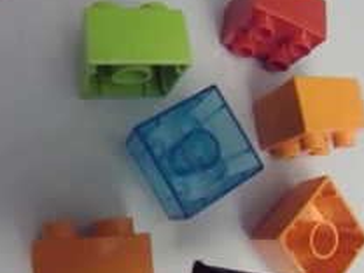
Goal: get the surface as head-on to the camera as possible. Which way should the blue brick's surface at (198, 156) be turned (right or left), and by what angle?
Turn it left by 17°.
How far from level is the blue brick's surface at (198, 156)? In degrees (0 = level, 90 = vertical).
4°.
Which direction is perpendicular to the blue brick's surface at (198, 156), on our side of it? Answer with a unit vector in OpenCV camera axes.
(0.25, -0.23, -0.94)
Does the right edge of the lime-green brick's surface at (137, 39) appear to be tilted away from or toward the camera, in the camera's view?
Away from the camera.
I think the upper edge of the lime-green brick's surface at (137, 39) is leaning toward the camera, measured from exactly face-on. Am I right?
No.
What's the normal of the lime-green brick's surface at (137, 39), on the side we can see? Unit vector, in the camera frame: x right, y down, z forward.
(0.30, -0.22, -0.93)
